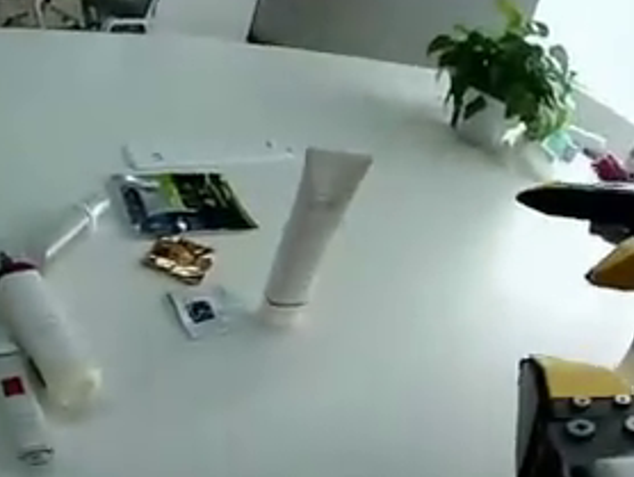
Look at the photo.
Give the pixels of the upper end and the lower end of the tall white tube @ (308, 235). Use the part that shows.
(342, 145) and (271, 325)
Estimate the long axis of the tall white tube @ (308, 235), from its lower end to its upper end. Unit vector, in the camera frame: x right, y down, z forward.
(0.32, -0.79, -0.52)
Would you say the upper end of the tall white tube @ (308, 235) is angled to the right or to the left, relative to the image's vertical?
to the right
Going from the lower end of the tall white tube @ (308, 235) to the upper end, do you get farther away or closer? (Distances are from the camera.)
closer
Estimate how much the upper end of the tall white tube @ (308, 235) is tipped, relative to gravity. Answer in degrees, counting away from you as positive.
2
